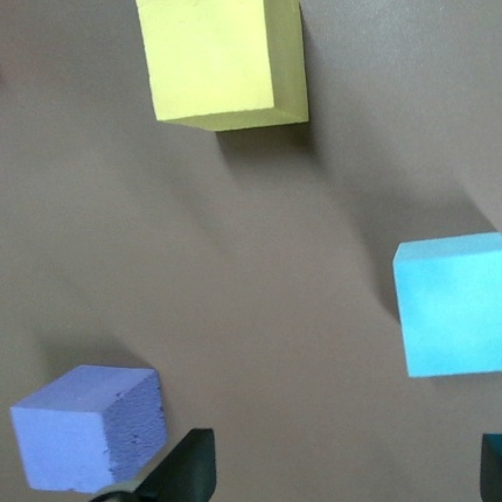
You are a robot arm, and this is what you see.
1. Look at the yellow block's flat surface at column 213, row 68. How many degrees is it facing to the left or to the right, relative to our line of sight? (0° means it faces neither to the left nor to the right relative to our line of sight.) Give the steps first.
Normal (right, down, forward): [-0.38, 0.18, -0.91]
Result: To the left by 26°.
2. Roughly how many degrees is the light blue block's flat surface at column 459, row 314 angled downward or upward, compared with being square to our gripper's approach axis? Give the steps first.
Normal (right, down, forward): [-0.38, 0.19, -0.91]
Fingers: [0.27, -0.01, 0.96]
Result: Downward by 10°.
